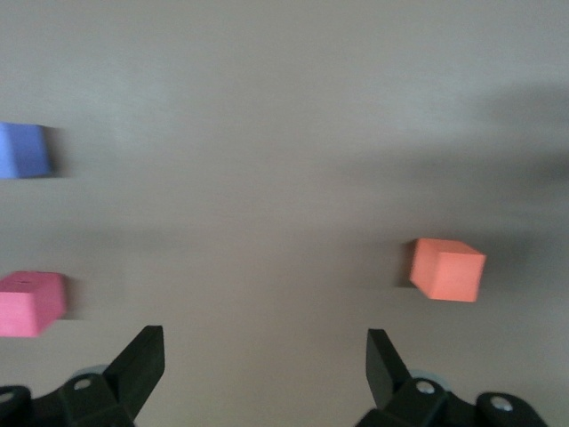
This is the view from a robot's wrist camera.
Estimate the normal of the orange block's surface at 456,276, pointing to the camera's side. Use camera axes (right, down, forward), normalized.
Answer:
(0.06, 0.21, -0.98)
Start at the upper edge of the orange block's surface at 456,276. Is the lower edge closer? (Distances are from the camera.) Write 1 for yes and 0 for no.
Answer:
0
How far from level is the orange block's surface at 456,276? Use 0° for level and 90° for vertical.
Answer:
2°.
